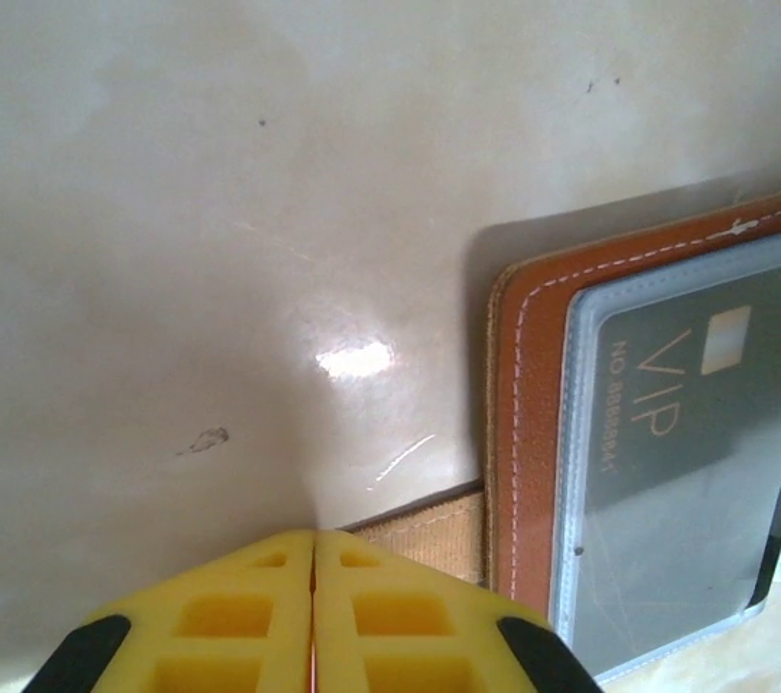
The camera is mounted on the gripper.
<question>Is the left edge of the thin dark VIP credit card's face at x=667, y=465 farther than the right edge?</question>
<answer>No</answer>
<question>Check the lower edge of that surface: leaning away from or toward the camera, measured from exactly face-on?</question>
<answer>Away</answer>
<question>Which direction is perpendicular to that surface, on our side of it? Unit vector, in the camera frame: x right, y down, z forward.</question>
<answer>[0.41, 0.36, -0.84]</answer>
